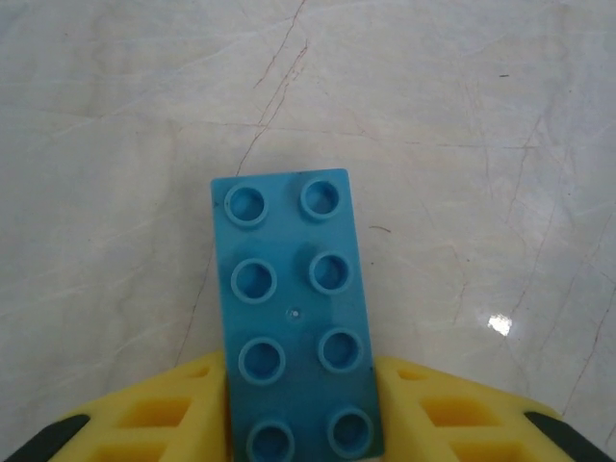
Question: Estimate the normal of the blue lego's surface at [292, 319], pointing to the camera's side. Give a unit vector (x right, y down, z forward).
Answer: (0.13, -0.16, -0.98)

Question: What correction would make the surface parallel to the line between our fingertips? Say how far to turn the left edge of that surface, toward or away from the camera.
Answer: turn it 7 degrees away from the camera

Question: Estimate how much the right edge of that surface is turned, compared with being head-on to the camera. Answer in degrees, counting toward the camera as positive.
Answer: -5

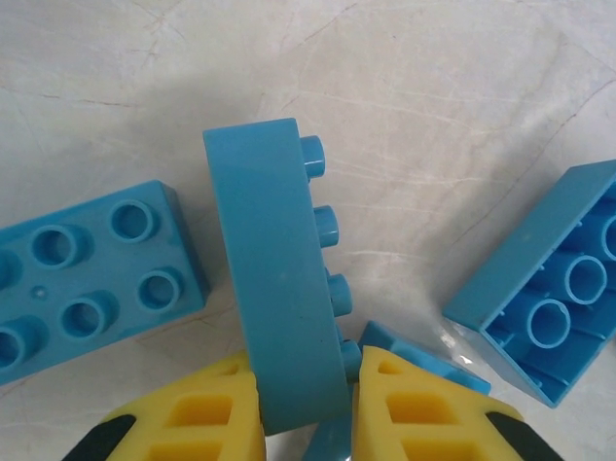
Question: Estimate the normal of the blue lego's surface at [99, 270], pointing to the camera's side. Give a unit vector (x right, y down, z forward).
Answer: (0.17, 0.05, -0.98)

